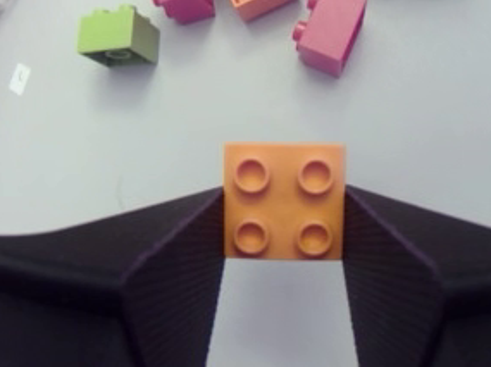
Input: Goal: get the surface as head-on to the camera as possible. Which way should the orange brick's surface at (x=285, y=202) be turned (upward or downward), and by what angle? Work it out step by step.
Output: Normal (right, down, forward): (-0.13, -0.14, -0.98)
Result: Turn it down by 5°.
